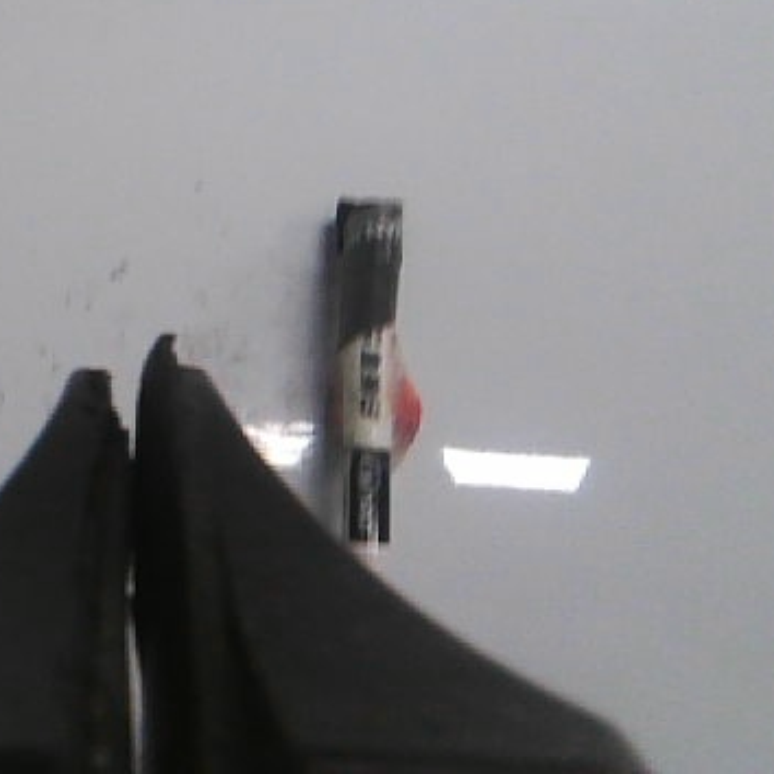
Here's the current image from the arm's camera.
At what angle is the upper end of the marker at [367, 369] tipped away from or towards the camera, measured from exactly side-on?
9 degrees away from the camera
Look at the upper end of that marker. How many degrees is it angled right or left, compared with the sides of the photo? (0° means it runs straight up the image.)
1 degree left
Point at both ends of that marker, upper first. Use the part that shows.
[365, 199] and [370, 548]
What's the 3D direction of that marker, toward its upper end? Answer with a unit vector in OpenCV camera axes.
x=0.00, y=-0.99, z=0.15
